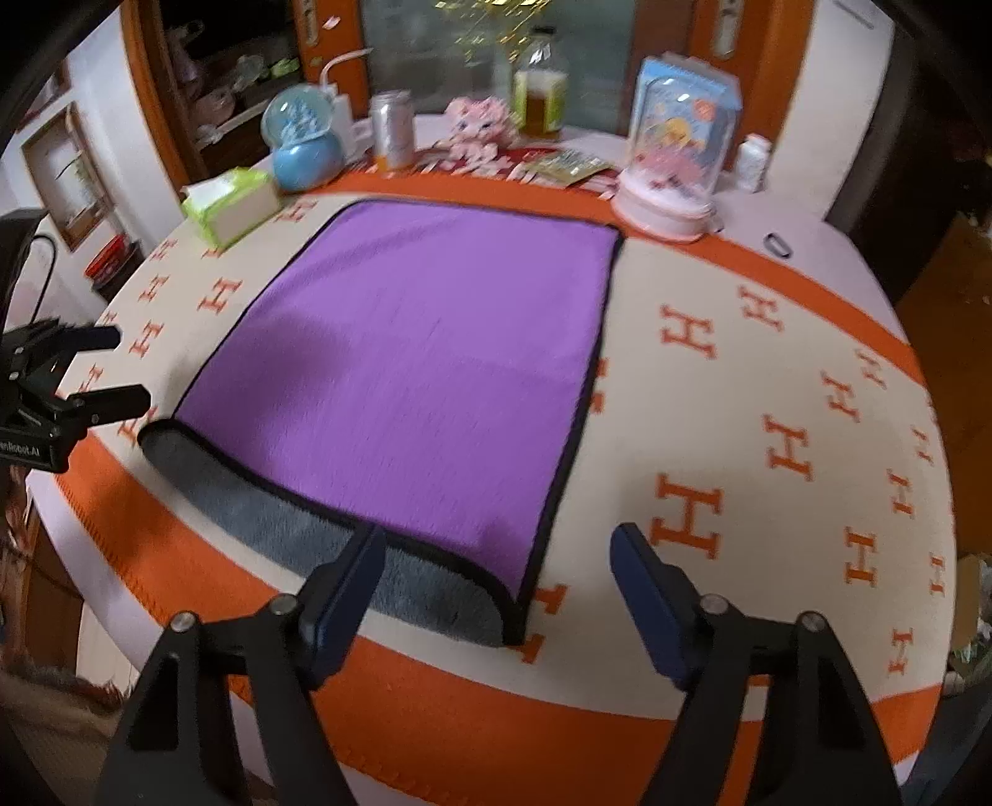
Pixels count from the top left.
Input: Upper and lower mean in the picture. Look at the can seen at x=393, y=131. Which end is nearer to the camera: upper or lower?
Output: Upper
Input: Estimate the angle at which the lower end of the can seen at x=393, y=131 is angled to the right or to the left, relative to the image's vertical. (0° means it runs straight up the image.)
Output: 3 degrees right
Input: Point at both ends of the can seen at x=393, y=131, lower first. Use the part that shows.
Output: x=395, y=171 and x=391, y=91
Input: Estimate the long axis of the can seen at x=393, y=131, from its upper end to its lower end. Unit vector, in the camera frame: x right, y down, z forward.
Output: x=-0.05, y=0.63, z=0.78
